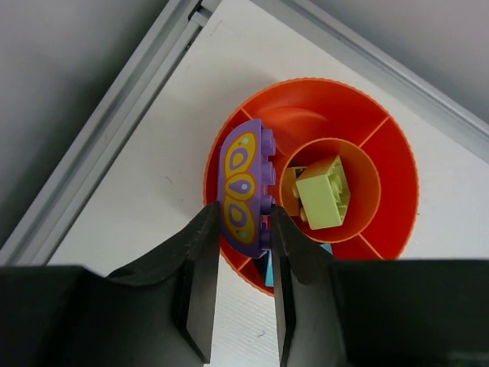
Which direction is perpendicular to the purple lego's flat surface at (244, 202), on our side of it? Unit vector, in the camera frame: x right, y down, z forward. x=-0.51, y=-0.07, z=-0.86
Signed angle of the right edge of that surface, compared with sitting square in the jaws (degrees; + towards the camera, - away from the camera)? 28
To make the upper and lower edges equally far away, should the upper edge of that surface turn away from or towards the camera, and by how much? Turn it towards the camera by 1°.
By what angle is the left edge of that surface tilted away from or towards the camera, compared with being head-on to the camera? Away by 31°.
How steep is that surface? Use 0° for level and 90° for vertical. 37°.
